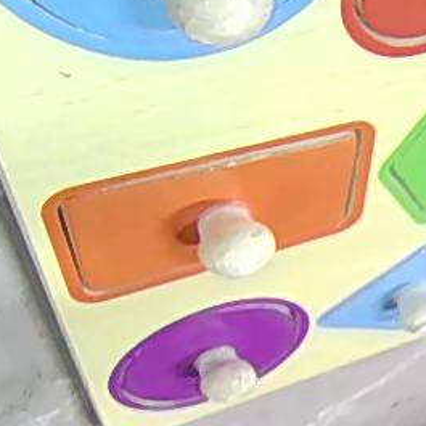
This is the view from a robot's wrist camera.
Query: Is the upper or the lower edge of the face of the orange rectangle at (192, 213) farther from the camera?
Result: The lower edge.
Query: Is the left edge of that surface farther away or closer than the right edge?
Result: Closer.
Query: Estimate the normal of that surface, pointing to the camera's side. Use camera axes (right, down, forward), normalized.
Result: [0.38, 0.76, -0.52]
